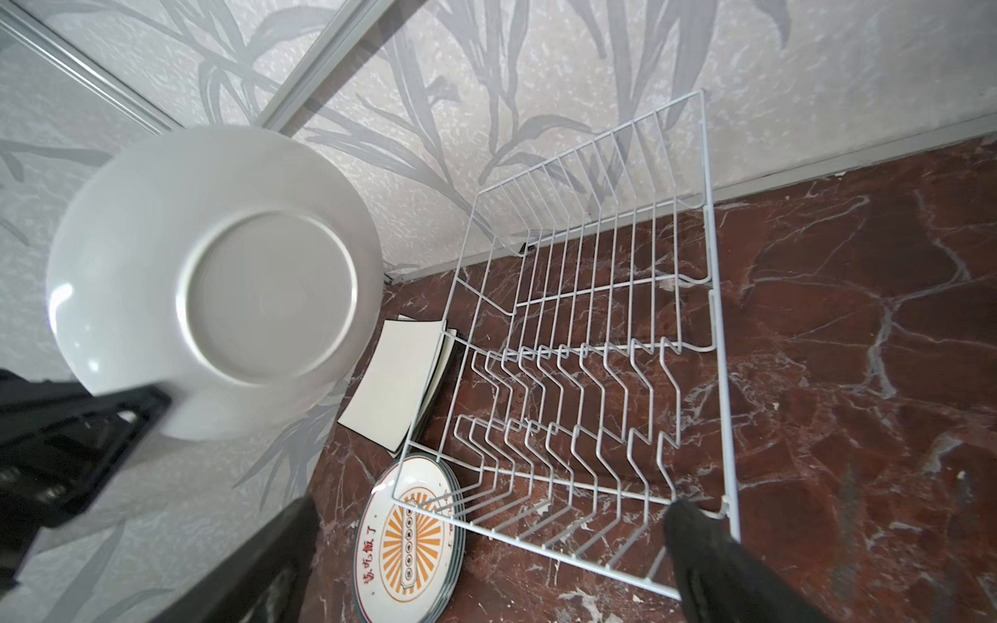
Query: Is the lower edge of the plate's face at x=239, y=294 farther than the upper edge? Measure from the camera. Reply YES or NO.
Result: YES
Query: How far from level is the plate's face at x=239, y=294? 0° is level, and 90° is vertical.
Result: 79°
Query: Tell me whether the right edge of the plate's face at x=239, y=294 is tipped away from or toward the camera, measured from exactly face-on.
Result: away from the camera
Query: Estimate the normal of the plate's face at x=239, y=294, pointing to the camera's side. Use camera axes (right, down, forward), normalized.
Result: (0.78, 0.25, -0.57)
